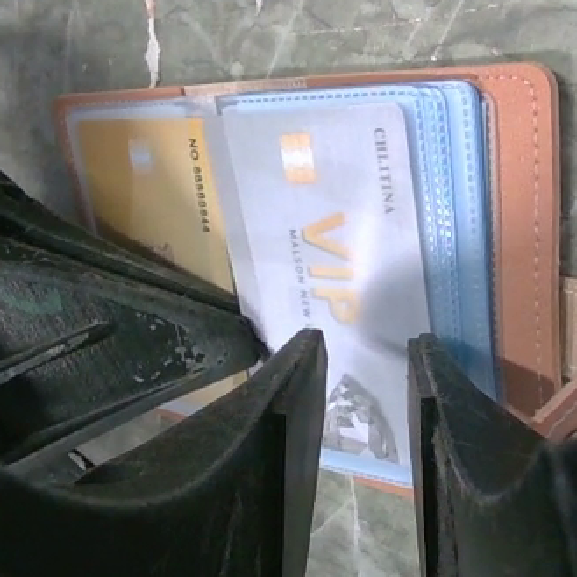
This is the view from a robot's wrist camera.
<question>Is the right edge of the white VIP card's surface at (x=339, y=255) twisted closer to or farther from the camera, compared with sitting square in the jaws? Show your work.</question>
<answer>Normal (right, down, forward): (-0.65, 0.33, -0.68)
Line between the fingertips: (0.99, 0.01, -0.15)
Result: Closer</answer>
